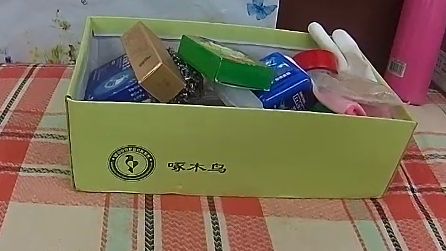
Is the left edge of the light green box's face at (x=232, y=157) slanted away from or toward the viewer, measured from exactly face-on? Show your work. Normal (right, down, forward): [0.13, 0.59, -0.80]
Result: toward the viewer
